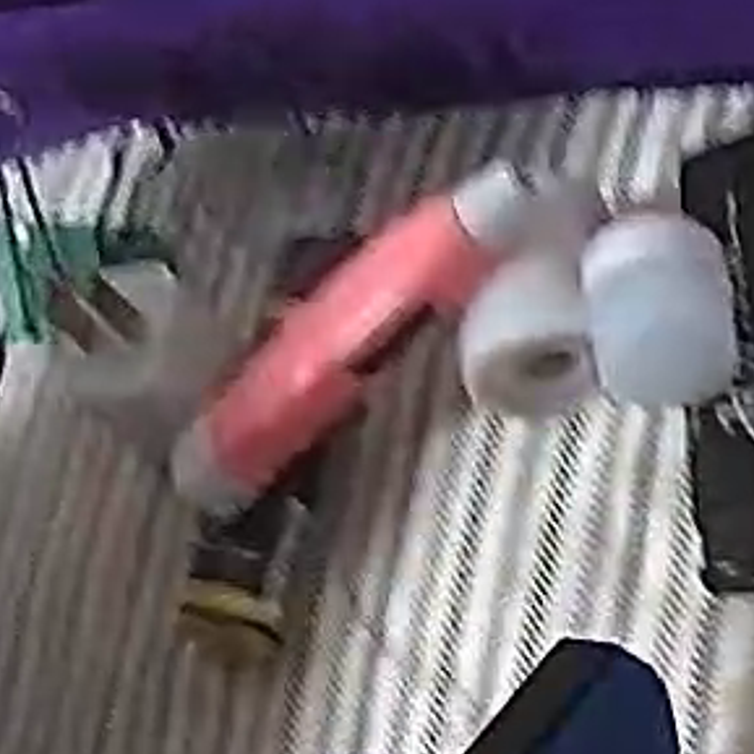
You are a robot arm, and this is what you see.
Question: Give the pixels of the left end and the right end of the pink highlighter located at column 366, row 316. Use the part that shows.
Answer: column 180, row 494 and column 560, row 145

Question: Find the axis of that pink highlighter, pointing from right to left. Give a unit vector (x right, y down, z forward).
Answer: x=-0.68, y=0.57, z=0.46

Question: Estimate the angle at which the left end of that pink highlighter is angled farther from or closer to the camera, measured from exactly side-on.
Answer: farther from the camera by 27 degrees

